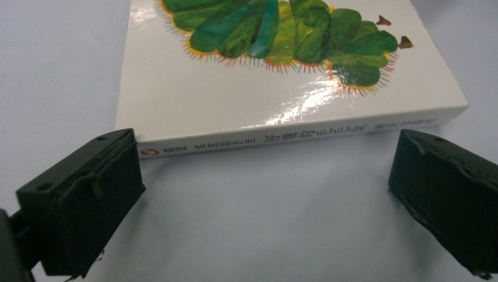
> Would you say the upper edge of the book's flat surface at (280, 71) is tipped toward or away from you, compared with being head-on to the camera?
away
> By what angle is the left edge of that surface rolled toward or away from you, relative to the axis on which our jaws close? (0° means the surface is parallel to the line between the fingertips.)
2° away
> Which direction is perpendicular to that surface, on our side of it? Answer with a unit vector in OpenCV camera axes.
x=-0.03, y=-0.38, z=-0.93
